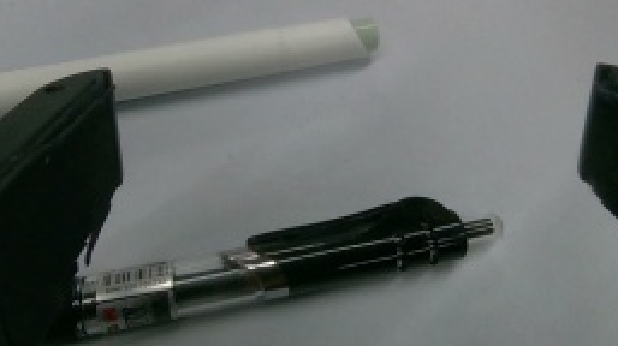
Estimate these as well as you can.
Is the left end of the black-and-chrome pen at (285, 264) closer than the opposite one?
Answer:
yep
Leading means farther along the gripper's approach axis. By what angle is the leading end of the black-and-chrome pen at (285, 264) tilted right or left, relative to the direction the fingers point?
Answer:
right by 75°
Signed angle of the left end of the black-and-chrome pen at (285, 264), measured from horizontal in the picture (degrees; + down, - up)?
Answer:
14
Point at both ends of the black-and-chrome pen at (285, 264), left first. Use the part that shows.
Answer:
(58, 318) and (495, 212)
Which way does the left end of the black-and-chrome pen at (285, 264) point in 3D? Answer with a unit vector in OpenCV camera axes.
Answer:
(-0.96, 0.19, -0.22)
